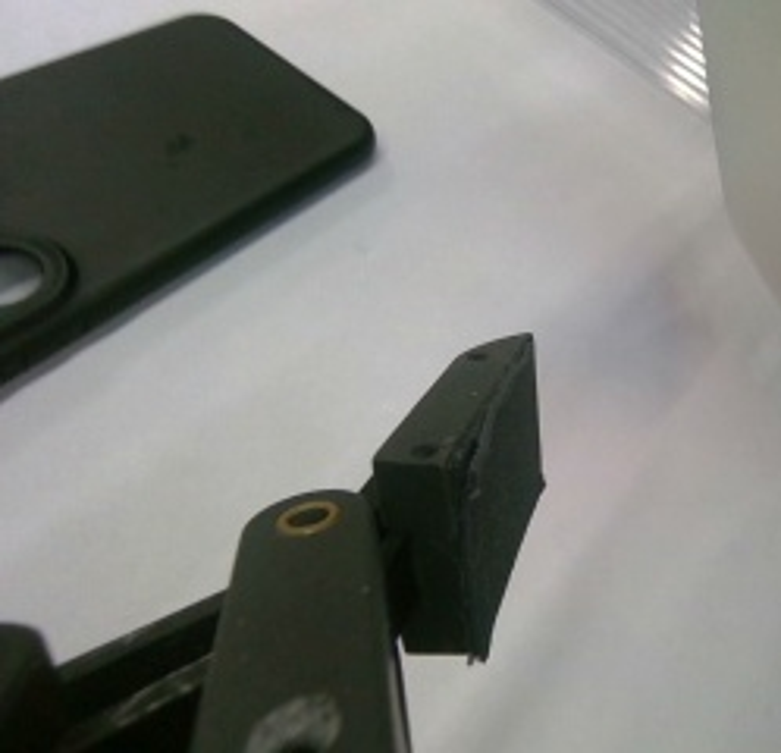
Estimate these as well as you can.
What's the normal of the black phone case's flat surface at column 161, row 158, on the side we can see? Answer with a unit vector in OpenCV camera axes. x=0.03, y=-0.51, z=-0.86
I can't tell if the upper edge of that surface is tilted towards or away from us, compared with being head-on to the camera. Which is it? away
